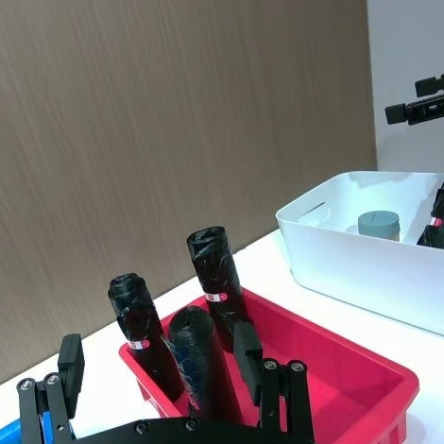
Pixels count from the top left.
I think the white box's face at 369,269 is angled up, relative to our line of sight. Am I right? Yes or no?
no

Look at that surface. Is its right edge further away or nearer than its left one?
nearer

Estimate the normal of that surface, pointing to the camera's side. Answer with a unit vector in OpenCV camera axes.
[-0.72, 0.49, -0.49]

